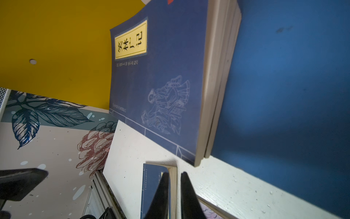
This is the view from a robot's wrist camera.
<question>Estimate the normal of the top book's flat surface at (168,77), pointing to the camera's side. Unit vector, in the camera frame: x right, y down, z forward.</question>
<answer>(-0.71, 0.05, -0.70)</answer>
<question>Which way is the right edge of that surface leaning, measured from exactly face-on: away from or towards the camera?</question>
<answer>Towards.</answer>
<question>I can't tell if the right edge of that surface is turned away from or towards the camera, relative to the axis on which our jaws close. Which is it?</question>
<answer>Towards.</answer>
